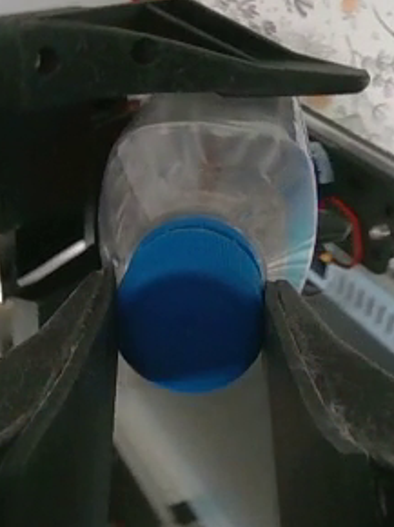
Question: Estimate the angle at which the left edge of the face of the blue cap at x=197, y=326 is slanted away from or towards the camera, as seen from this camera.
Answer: away from the camera by 2°

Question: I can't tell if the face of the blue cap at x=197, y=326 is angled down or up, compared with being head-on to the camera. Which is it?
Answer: down

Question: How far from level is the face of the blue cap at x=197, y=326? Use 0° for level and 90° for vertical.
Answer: 57°

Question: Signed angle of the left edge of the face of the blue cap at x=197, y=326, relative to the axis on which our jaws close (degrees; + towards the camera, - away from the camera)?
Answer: -1

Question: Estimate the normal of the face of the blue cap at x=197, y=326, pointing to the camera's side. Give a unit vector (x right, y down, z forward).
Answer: x=-0.03, y=0.28, z=-0.96

